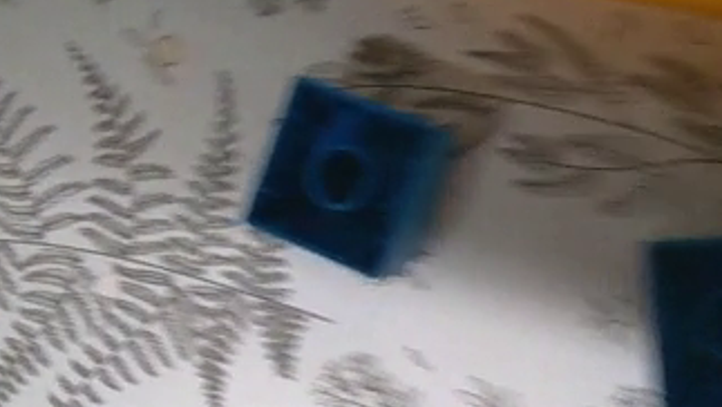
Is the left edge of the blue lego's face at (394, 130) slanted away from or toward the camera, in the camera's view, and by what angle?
20 degrees away from the camera.
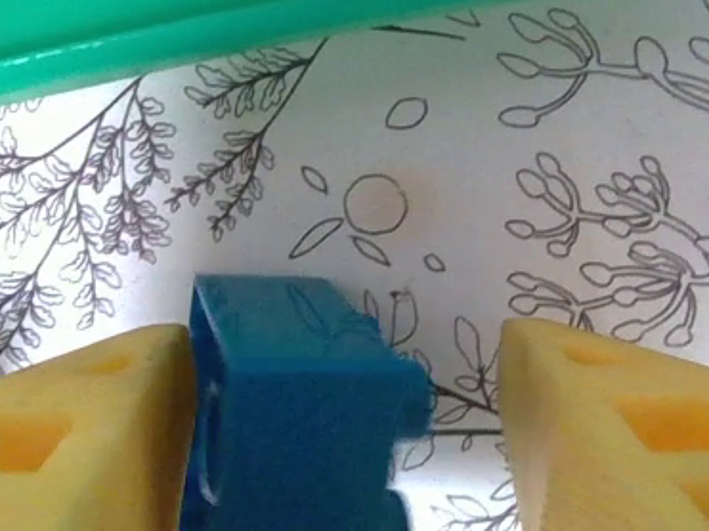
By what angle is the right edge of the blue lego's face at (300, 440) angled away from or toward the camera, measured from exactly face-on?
4 degrees away from the camera.
